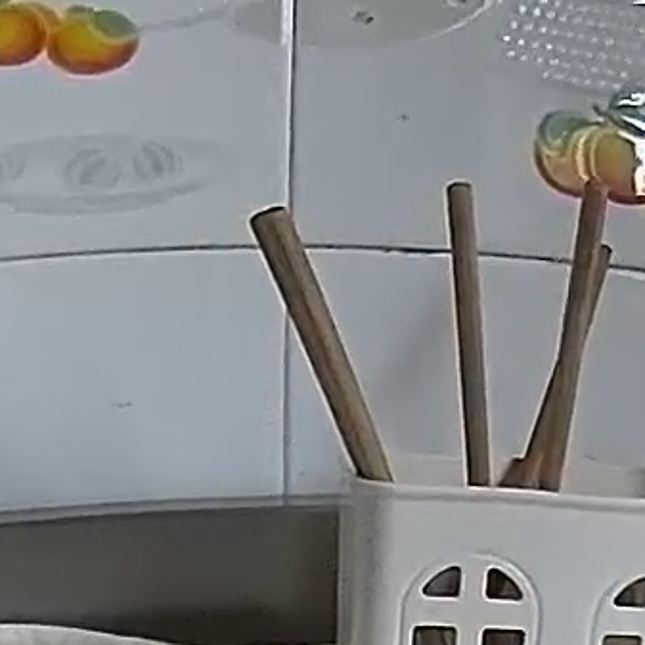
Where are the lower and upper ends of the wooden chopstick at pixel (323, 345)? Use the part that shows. (379, 484) and (265, 209)
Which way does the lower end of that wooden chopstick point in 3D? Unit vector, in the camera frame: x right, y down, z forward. [0.34, 0.88, 0.34]
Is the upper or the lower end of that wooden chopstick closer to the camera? Upper.
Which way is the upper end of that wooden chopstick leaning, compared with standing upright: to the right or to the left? Left.
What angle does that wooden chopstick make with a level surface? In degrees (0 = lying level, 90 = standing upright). 62 deg.
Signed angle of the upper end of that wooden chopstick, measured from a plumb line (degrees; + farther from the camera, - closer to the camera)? -19
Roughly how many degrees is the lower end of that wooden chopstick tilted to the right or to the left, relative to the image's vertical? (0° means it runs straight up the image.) Right by 22 deg.
